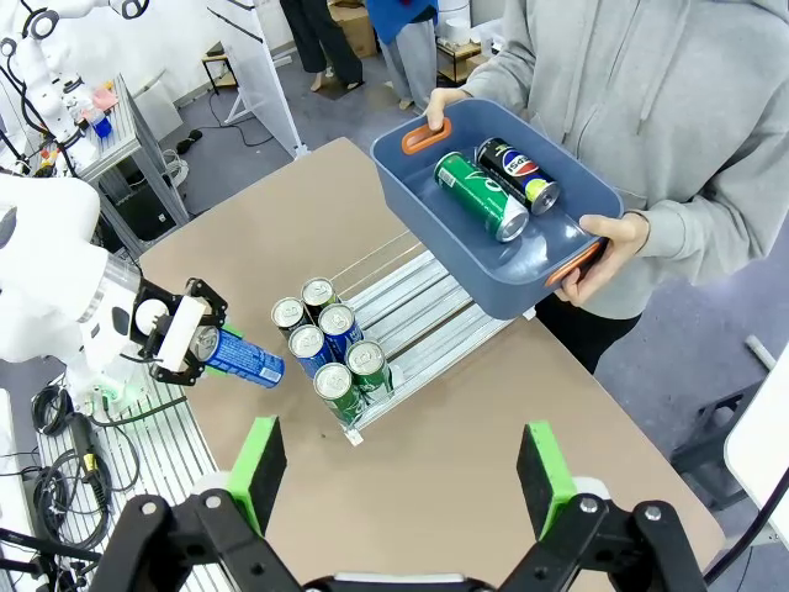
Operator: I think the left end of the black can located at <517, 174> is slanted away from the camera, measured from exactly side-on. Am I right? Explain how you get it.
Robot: Ends: left <481, 144>; right <552, 205>
Axis, right to left (right, down, forward): x=-0.54, y=-0.70, z=0.47
Result: Yep.
